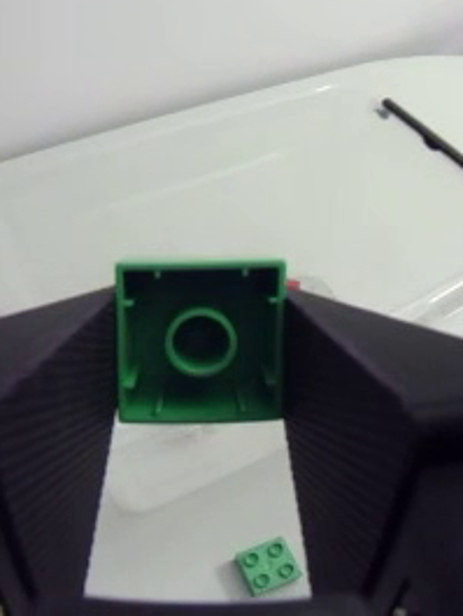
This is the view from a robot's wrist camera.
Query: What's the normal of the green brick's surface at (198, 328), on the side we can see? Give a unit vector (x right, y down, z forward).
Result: [0.05, 0.25, -0.97]
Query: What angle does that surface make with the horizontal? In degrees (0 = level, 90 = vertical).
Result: 51°.
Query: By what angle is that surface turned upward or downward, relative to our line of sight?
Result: Downward by 17°.
